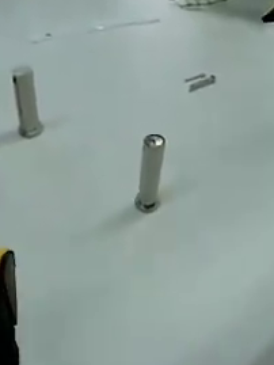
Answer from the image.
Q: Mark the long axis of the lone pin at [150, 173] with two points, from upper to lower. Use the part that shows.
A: [155, 134] and [145, 212]
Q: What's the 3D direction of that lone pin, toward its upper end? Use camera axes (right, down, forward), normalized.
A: [0.06, -0.67, -0.74]
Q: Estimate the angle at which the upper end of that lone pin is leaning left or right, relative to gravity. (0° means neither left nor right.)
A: 0 degrees.
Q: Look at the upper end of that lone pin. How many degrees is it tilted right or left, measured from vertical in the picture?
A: Right by 7 degrees.
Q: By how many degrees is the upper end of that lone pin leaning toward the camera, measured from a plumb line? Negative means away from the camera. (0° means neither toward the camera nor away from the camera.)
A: 0
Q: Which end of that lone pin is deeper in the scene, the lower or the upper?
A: The lower end.
